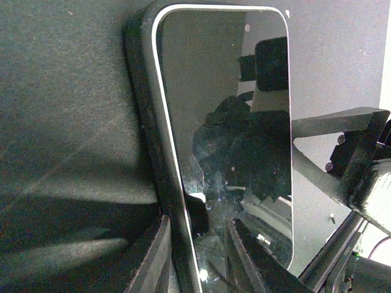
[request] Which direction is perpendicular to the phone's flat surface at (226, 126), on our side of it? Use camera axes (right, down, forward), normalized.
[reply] x=0.62, y=0.12, z=-0.77
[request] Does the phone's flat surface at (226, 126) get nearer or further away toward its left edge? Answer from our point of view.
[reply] Nearer
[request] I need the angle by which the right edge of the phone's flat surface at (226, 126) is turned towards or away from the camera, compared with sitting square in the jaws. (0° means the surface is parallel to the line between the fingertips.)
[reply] Away from the camera by 40°
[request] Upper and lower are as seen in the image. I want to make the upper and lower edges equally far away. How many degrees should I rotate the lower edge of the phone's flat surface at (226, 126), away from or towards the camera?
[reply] Turn it towards the camera by 5°
